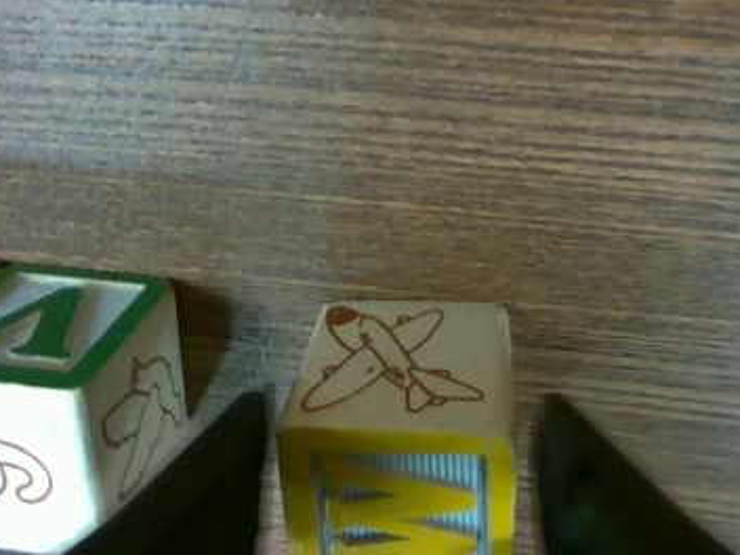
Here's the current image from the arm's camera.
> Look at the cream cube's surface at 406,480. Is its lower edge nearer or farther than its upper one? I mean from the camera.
Farther
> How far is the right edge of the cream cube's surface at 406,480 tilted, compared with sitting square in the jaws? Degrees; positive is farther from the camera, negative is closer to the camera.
-3
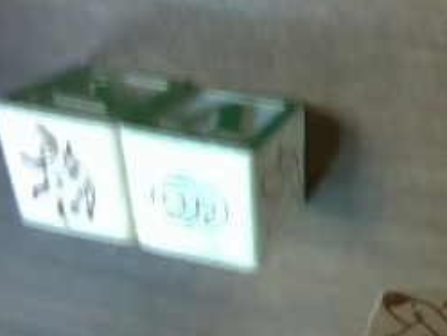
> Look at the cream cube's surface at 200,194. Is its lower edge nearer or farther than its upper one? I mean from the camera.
Farther
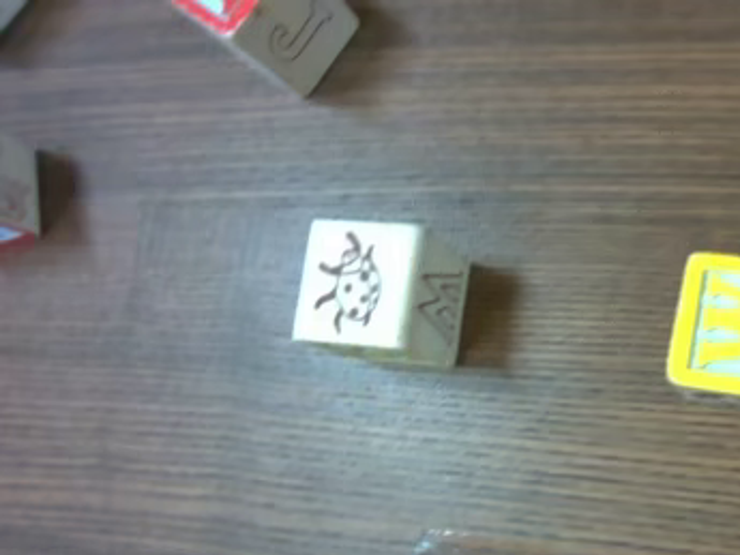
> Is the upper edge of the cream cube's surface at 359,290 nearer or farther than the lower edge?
Farther
